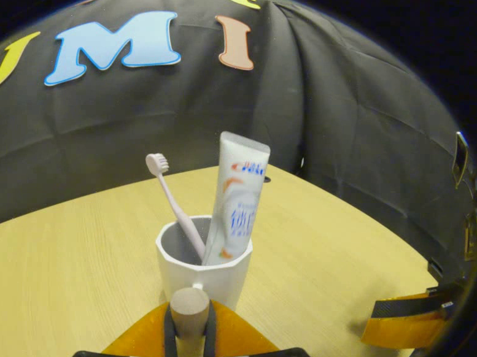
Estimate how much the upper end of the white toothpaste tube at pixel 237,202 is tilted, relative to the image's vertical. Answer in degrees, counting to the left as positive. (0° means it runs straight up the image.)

-13

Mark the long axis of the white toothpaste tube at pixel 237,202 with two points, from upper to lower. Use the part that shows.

250,135 and 219,268

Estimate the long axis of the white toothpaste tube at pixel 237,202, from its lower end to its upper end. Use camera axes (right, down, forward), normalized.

x=0.19, y=-0.98, z=-0.06

